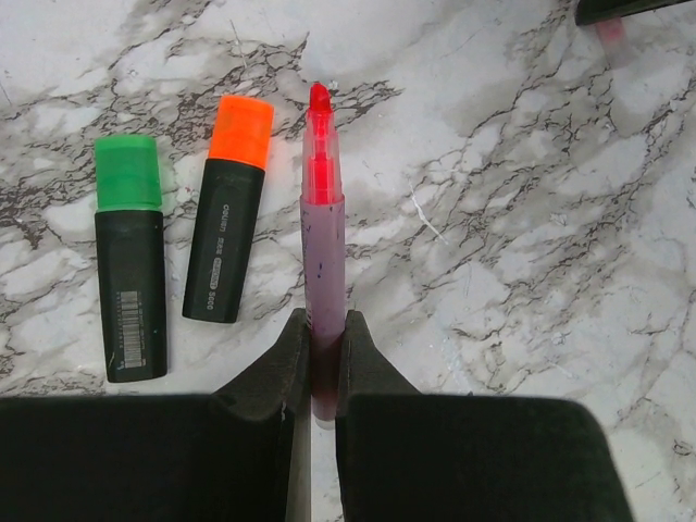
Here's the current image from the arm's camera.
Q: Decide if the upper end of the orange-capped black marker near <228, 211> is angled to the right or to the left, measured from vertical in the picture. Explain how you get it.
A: Ends: upper <249, 98>; lower <208, 321>
Result: To the right
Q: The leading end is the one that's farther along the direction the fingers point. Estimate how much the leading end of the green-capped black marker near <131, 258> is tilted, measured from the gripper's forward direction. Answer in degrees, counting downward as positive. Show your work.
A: Ends: upper <126, 134>; lower <136, 380>
Axis, lower to upper (right, down, forward): [-0.07, -1.00, 0.06]
Fingers: [0.00, -0.76, 0.65]
Result: -37
